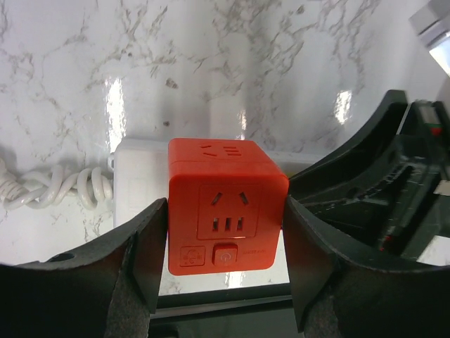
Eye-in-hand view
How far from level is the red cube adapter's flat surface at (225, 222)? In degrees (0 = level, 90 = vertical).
4°

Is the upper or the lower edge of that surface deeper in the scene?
the lower edge

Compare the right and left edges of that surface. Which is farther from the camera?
the right edge

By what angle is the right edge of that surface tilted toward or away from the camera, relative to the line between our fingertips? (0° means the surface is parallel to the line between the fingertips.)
11° away from the camera

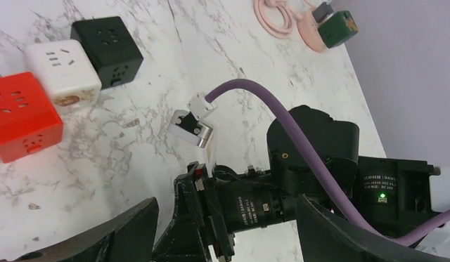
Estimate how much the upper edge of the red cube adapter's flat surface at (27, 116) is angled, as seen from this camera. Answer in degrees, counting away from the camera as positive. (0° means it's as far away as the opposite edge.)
23

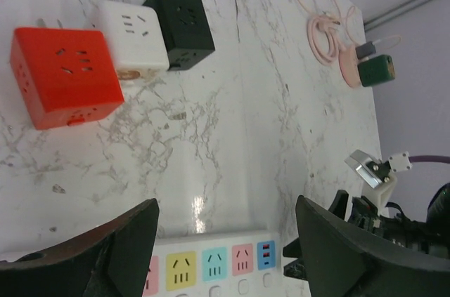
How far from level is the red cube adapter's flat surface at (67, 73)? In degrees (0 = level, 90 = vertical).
1°

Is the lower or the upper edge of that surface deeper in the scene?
the upper edge

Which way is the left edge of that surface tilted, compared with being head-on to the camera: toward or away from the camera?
toward the camera

